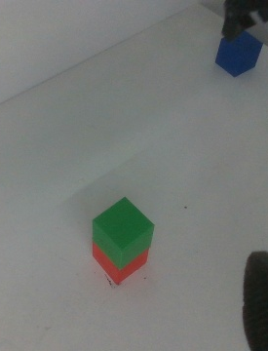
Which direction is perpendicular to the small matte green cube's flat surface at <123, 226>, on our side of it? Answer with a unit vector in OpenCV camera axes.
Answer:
x=0.04, y=-0.56, z=-0.83
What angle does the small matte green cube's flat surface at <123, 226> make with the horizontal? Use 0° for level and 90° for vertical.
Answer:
2 deg
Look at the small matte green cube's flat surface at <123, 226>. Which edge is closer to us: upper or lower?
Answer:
The lower edge
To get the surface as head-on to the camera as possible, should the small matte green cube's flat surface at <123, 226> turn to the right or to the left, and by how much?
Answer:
Turn it to the left by 1 deg
